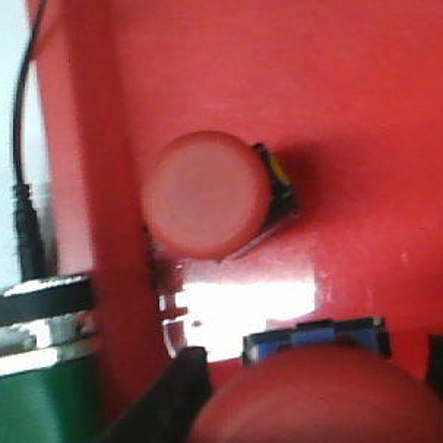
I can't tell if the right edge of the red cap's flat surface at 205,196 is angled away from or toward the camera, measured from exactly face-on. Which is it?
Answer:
Toward the camera
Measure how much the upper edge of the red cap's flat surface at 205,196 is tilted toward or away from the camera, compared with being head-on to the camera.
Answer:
Away from the camera by 5°
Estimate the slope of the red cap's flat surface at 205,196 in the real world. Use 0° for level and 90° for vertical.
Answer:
4°
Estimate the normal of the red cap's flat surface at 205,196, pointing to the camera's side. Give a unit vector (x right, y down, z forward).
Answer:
(-0.14, -0.06, -0.99)
